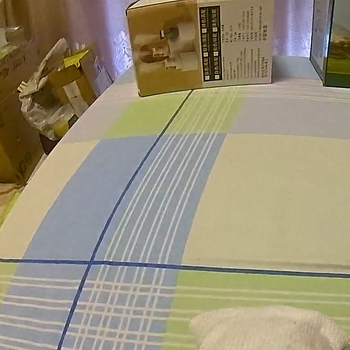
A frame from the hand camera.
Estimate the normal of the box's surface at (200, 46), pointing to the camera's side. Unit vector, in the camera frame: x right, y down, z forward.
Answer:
x=-0.04, y=0.60, z=-0.80
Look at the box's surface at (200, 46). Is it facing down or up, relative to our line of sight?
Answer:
down
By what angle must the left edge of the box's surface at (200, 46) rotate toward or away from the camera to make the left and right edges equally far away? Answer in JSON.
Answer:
{"turn": "toward", "degrees": 1}
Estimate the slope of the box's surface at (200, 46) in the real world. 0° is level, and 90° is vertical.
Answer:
90°
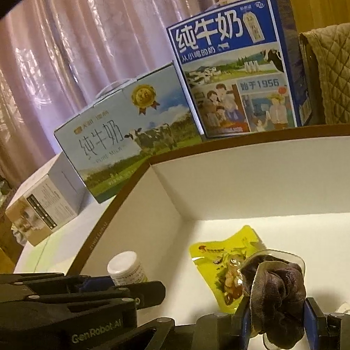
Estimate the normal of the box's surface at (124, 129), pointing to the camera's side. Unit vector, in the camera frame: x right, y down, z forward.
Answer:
x=0.04, y=0.47, z=-0.88
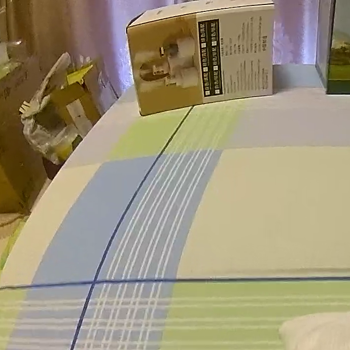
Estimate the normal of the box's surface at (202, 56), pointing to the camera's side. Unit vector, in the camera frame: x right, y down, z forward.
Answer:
x=-0.05, y=0.55, z=-0.83
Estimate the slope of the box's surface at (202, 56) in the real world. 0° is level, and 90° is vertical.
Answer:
90°
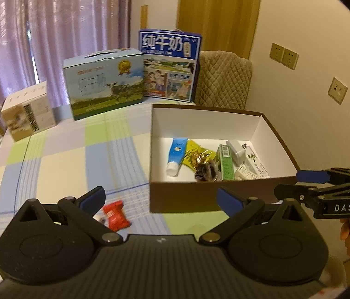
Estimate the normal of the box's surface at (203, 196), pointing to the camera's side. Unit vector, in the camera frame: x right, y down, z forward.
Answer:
x=0.08, y=0.71, z=-0.70
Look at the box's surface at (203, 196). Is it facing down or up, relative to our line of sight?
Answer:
down
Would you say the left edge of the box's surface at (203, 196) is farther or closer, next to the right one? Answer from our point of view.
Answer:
closer
